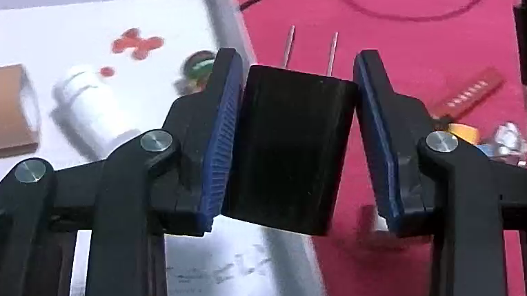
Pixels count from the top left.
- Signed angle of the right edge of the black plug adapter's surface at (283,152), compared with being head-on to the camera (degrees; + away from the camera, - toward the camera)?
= -6
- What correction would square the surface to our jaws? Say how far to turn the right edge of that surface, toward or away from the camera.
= turn it away from the camera by 5 degrees
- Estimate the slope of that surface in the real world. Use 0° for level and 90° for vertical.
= 33 degrees
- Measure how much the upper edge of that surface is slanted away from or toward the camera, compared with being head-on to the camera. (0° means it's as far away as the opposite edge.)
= away by 1 degree
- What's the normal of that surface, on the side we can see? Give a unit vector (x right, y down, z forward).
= (-0.15, -0.03, -0.99)
